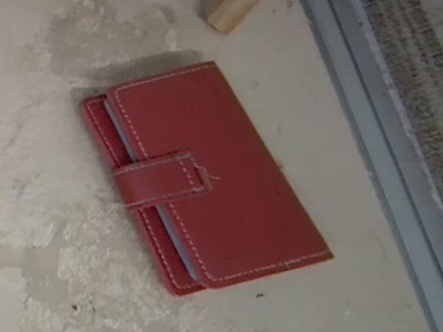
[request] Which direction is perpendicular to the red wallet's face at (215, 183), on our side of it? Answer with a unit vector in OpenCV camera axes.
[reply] x=0.56, y=-0.26, z=-0.79
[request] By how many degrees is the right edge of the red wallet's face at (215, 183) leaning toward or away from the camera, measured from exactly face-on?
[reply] Away from the camera by 35°
